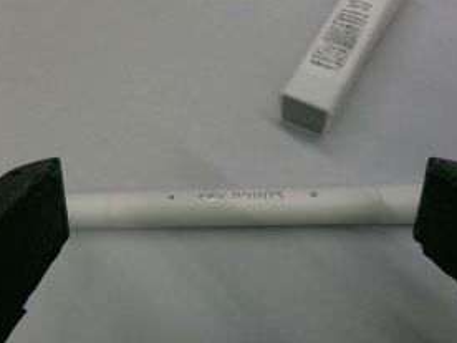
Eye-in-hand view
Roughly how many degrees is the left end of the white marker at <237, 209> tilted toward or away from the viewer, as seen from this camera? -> Away by 7 deg
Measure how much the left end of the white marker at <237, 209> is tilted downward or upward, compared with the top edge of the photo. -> Down by 2 deg
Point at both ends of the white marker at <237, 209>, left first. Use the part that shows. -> <66, 214> and <421, 203>
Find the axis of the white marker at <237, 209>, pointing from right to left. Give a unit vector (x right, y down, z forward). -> [-0.99, 0.05, 0.11]
